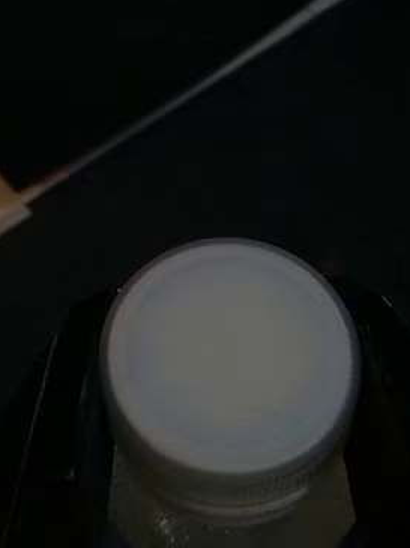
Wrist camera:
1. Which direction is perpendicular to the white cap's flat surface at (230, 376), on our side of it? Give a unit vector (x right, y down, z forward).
[0.03, -0.49, -0.87]
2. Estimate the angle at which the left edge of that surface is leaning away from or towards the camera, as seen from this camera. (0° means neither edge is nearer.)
towards by 4°
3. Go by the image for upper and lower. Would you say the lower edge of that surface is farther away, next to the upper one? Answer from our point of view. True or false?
false
